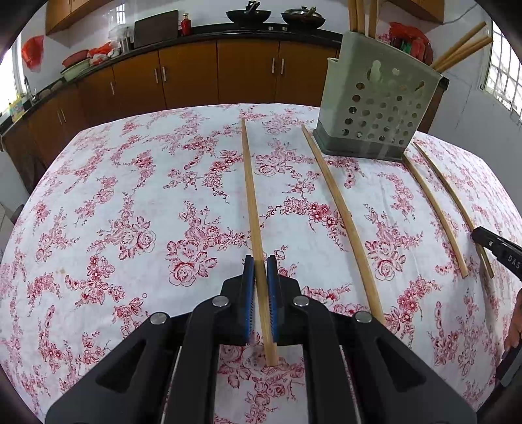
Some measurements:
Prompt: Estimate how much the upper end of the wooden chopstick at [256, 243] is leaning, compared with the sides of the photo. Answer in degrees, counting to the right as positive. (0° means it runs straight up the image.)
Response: -7

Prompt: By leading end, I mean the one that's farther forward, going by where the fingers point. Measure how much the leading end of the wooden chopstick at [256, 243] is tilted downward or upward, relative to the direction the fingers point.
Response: 35 deg up

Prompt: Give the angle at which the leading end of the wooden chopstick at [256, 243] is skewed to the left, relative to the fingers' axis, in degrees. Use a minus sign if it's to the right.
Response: 8

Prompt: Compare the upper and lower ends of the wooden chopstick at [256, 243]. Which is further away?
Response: Upper

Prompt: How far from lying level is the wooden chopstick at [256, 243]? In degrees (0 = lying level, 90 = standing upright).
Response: 1 deg

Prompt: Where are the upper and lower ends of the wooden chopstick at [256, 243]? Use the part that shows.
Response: [242, 118] and [272, 366]

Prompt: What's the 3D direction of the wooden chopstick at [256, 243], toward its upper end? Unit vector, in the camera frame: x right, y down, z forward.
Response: x=-0.11, y=-0.77, z=0.63

